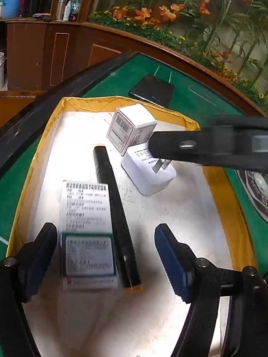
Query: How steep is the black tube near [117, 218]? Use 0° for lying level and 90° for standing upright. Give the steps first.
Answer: Ends: lower [134, 291]; upper [100, 144]
Axis, upper to lower (right, down, forward): x=0.27, y=0.84, z=-0.48
Up: x=0.37, y=-0.56, z=-0.74
Result: 1 deg
